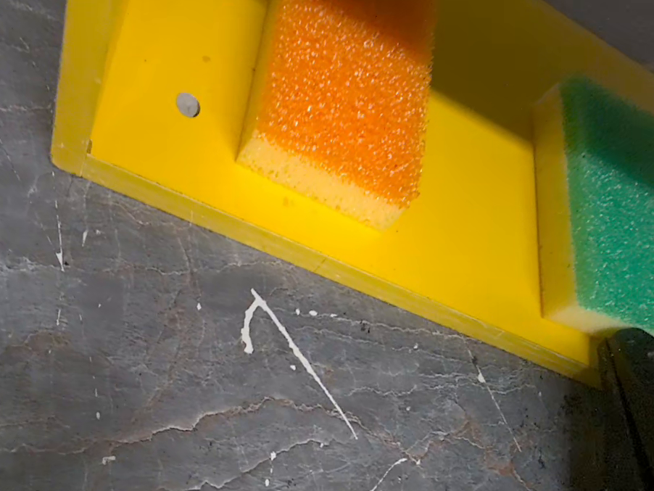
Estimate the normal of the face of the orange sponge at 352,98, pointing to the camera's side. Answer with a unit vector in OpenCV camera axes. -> x=0.55, y=-0.43, z=-0.72
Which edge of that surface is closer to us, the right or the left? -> left
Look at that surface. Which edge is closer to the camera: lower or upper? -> lower
